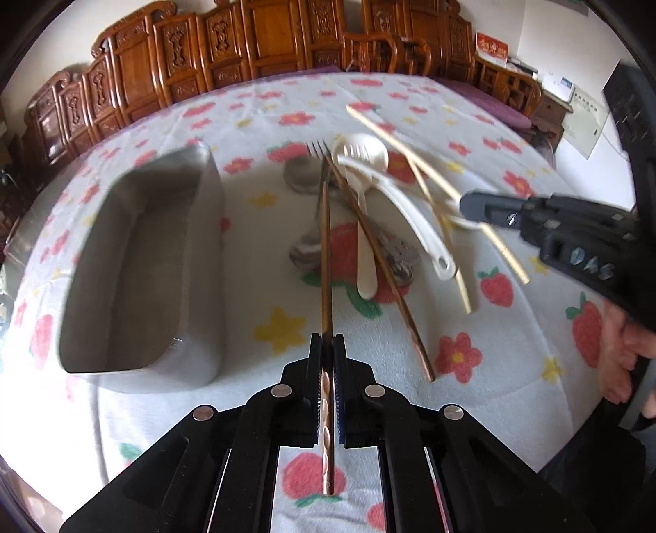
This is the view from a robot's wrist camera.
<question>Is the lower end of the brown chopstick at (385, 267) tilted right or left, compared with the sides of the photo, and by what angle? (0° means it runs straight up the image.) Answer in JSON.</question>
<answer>{"direction": "right", "degrees": 25}</answer>
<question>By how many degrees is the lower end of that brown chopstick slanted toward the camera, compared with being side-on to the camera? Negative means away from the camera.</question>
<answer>31</answer>
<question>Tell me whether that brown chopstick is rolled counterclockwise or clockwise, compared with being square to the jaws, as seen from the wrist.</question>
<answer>counterclockwise</answer>
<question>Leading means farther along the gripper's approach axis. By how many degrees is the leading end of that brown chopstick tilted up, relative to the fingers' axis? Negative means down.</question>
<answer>46</answer>
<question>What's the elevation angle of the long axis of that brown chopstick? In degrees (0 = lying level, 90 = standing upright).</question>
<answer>3°</answer>
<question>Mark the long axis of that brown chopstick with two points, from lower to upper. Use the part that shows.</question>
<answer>(433, 381) and (328, 157)</answer>
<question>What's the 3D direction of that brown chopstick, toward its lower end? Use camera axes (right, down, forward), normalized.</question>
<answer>(0.29, 0.82, -0.49)</answer>
